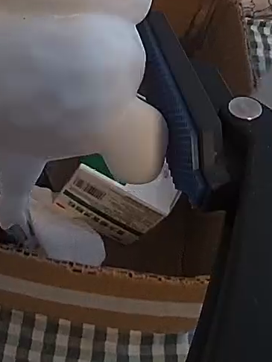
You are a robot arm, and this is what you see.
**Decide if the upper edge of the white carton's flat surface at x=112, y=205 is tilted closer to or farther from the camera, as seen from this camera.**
Closer to the camera

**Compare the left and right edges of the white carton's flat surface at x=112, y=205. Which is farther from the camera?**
The left edge

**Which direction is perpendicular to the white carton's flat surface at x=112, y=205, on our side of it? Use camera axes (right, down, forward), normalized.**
[-0.37, 0.74, -0.56]

